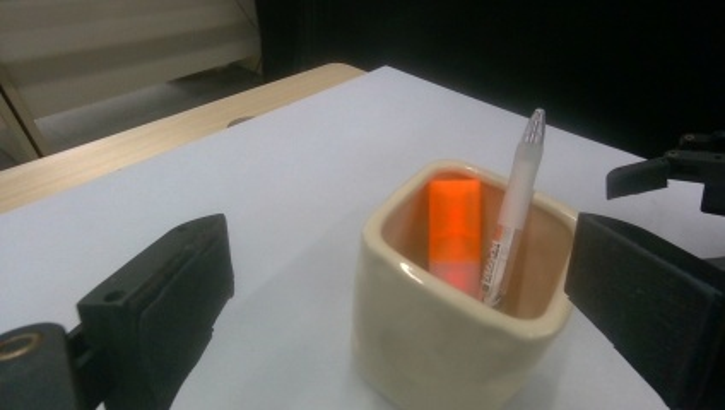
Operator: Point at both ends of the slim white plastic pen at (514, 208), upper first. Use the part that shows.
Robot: (542, 108) and (487, 304)
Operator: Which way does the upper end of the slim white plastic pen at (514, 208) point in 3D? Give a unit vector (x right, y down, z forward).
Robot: (0.22, -0.97, -0.12)
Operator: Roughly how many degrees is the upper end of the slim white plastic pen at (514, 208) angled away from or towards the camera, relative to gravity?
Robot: 33 deg away.
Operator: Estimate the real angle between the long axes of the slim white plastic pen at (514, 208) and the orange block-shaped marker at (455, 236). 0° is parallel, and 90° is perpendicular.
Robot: 17 deg.
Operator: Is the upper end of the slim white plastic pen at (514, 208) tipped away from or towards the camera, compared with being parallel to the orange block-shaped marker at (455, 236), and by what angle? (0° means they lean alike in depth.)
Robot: 2 deg away.
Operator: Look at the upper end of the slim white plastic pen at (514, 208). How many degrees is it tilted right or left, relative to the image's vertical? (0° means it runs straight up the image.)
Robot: 16 deg right.
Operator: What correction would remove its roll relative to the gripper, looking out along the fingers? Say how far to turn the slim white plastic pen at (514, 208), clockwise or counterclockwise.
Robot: Turn it 13 deg counterclockwise.
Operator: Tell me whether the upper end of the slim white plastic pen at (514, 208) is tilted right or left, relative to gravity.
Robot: Left.
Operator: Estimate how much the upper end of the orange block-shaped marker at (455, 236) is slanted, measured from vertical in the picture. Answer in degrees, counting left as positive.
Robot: 3
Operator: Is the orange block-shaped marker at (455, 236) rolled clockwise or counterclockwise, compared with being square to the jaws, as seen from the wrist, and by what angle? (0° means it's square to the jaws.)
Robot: 4 deg counterclockwise.
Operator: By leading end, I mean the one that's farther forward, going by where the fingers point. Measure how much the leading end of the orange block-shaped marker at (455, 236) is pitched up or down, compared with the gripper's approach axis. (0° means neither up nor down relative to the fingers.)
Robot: 74 deg up.
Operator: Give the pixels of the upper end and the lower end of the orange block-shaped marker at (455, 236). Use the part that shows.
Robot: (452, 177) and (458, 296)
